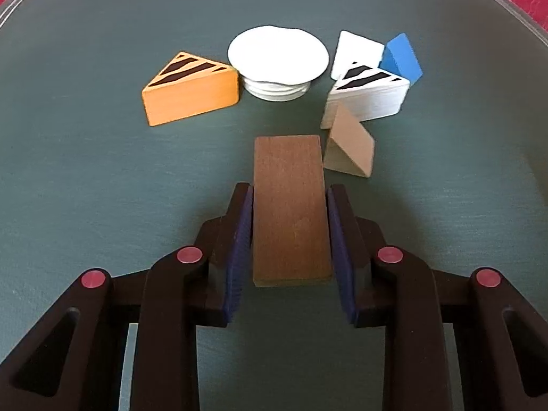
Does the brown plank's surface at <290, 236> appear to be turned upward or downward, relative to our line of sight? Up.
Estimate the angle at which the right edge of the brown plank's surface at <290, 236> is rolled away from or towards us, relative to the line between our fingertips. Away by 3 deg.
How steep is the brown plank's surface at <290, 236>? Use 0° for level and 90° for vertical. 10 deg.
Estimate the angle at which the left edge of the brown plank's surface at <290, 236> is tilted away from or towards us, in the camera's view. Towards by 3 deg.
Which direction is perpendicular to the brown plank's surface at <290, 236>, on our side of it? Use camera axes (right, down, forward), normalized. (0.01, -0.31, -0.95)
